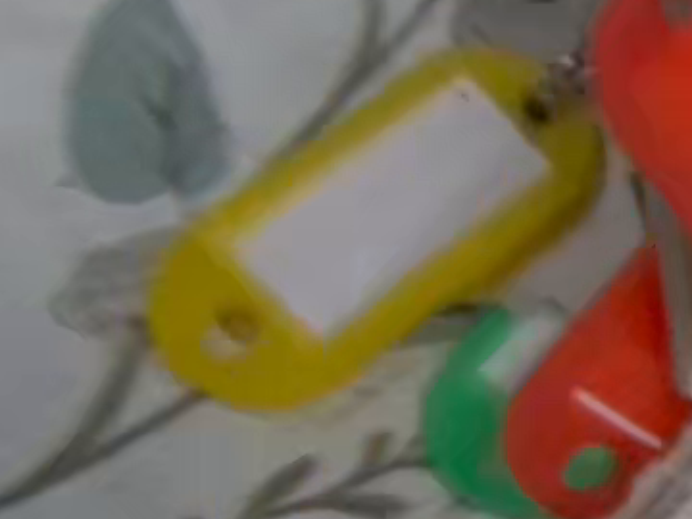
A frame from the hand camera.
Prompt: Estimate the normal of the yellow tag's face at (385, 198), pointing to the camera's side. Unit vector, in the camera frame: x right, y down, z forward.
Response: (-0.28, -0.47, -0.84)

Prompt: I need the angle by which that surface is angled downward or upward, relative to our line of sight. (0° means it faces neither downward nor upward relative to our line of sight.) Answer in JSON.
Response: {"direction": "up", "degrees": 31}

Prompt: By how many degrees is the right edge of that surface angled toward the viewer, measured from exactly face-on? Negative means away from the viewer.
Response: 17

